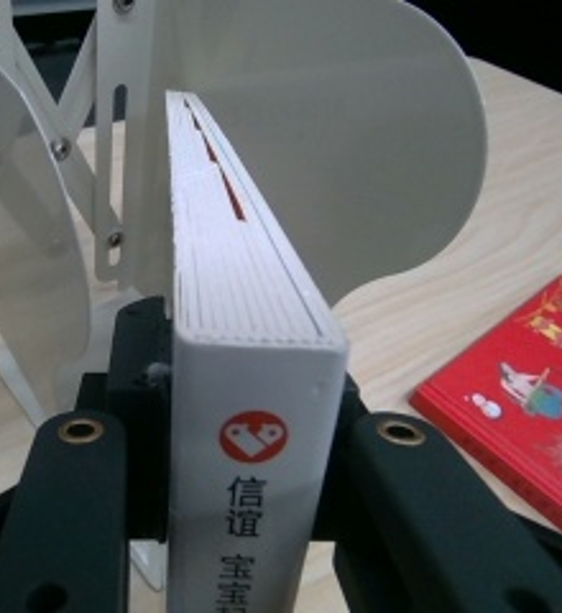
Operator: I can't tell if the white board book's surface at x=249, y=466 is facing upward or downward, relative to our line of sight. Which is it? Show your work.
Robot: Normal (right, down, forward): x=0.15, y=0.45, z=-0.88
Result: Downward.
